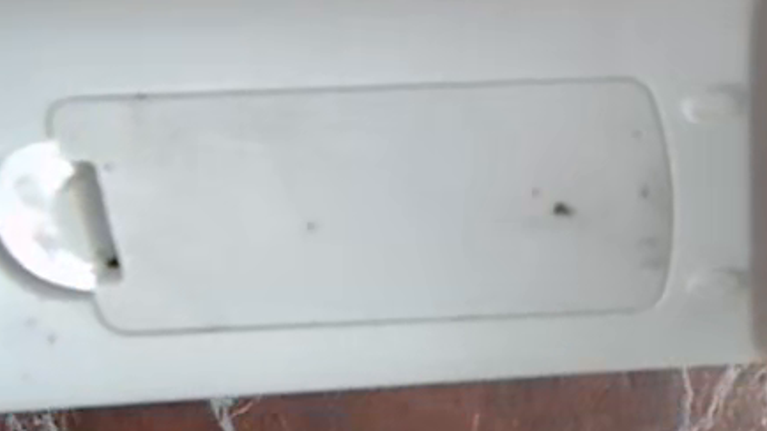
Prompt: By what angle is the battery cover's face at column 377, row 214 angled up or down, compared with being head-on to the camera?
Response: down by 20°

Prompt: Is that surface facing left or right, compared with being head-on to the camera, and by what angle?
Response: left by 14°

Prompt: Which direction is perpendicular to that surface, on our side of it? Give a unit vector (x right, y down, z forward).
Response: [-0.22, 0.33, -0.92]

